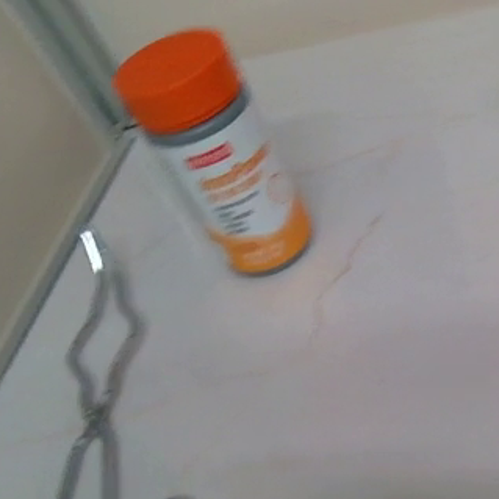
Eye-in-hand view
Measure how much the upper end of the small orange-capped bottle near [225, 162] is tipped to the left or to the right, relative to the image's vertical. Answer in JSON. {"direction": "left", "degrees": 30}
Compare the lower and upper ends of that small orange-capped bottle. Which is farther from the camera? the lower end
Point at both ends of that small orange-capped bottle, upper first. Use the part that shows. [155, 41] and [286, 266]
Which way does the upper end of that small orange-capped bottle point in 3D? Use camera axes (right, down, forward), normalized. (-0.43, -0.72, -0.55)
